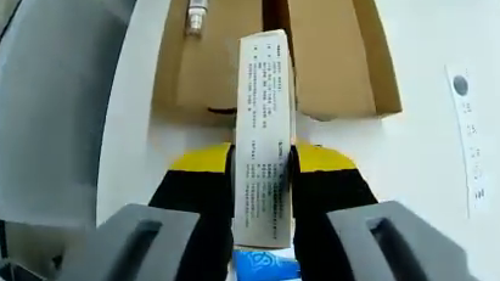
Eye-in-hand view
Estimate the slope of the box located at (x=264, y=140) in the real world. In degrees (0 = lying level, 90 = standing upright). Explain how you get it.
Ends: lower (x=260, y=247); upper (x=267, y=30)
Axis, upper to lower (right, down, forward): (-0.06, 0.94, -0.32)
Up: (0.00, -0.16, -0.99)
Result: 10 degrees
